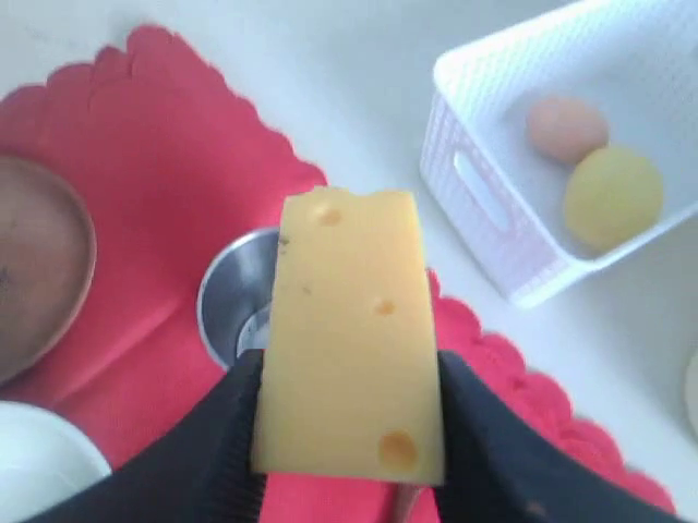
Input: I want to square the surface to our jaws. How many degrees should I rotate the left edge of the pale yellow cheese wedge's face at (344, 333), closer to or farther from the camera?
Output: turn it closer to the camera by 3°
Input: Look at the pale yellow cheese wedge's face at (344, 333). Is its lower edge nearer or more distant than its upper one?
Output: nearer
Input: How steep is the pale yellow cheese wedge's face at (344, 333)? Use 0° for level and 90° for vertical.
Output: 15°
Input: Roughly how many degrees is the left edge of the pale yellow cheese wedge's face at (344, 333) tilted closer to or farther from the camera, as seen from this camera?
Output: farther from the camera by 2°
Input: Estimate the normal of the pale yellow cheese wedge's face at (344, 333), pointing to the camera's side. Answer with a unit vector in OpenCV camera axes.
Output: (-0.03, -0.60, -0.80)
